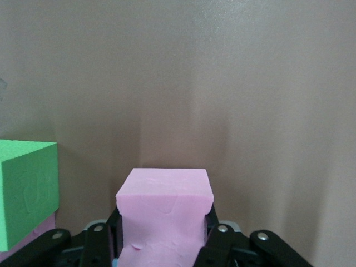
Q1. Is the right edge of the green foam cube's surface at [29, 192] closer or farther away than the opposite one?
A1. farther away

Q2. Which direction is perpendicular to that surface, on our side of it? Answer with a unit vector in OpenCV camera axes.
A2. (1.00, 0.05, -0.03)

